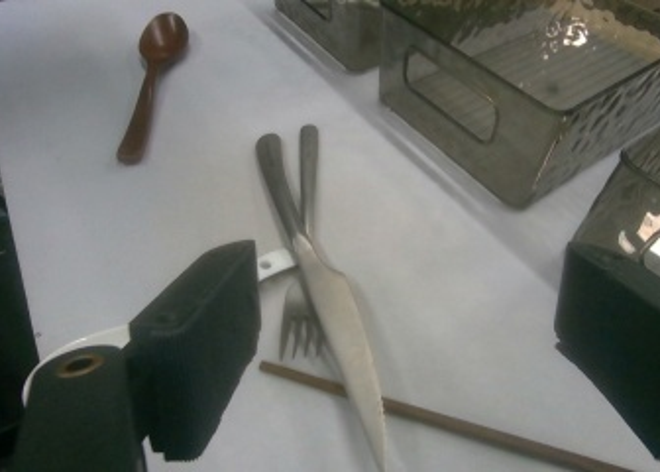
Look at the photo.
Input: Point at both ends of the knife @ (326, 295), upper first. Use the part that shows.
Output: (256, 138) and (400, 461)
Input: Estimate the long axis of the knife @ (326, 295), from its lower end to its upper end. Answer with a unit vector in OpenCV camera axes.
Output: [-0.34, -0.66, 0.67]
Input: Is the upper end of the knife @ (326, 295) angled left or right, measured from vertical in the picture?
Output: Left
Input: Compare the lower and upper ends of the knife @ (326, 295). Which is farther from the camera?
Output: Upper
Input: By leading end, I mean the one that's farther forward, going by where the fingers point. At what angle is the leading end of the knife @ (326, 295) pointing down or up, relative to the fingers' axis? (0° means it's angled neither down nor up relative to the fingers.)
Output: 28 degrees up
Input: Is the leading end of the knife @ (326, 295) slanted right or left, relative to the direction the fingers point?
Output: Left
